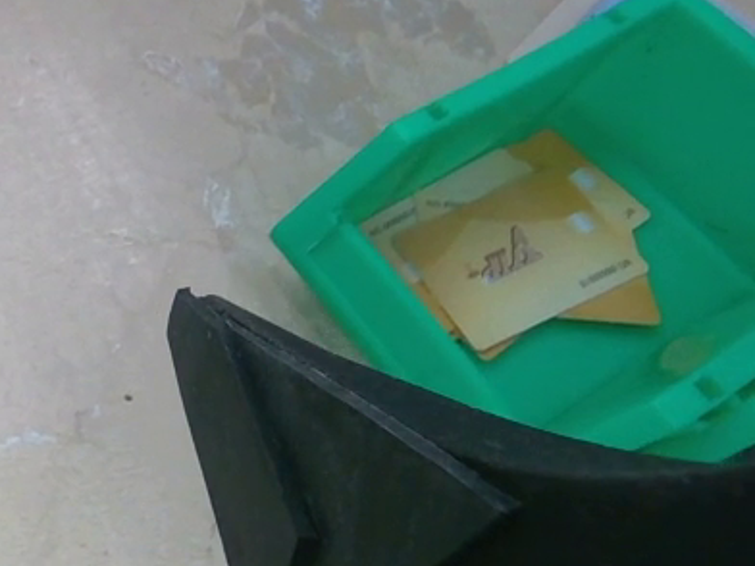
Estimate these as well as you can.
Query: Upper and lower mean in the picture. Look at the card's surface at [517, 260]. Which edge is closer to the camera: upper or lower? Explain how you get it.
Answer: Normal (right, down, forward): (0.32, -0.40, -0.86)
Result: lower
